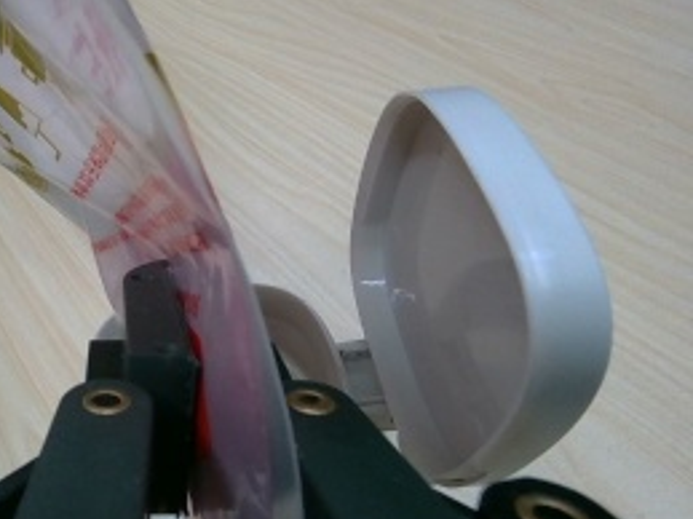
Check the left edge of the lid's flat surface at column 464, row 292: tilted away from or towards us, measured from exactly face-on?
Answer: Away from us.
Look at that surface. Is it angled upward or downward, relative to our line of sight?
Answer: Downward.
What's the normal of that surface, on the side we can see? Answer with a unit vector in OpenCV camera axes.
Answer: (-0.96, 0.10, -0.25)
